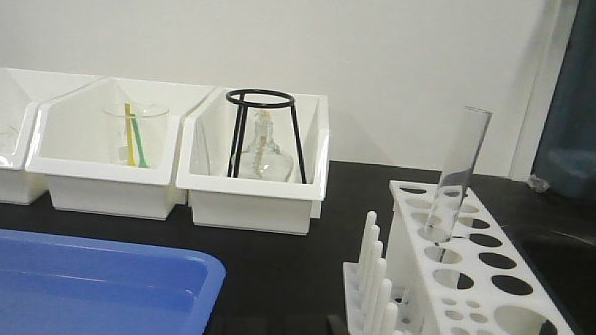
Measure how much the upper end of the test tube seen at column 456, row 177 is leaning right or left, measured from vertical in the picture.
19 degrees right
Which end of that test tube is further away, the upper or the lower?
lower
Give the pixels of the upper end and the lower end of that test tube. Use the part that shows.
column 479, row 109 and column 434, row 241
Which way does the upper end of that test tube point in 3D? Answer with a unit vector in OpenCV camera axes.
x=0.14, y=-0.91, z=-0.40
